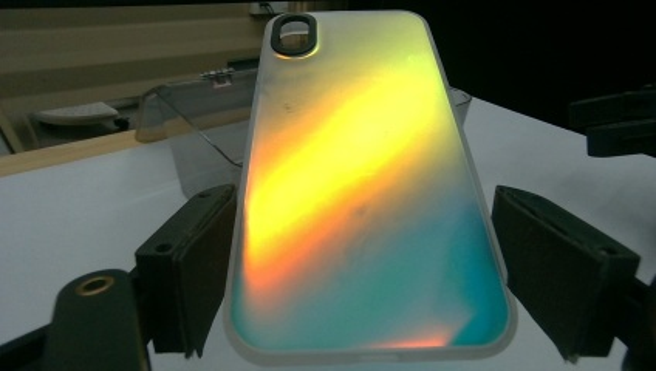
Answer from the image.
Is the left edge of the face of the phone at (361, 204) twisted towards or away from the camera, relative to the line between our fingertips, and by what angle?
0 degrees
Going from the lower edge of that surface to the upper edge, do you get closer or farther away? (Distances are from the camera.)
farther away
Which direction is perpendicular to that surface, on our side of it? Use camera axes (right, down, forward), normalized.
x=-0.01, y=-0.53, z=-0.85
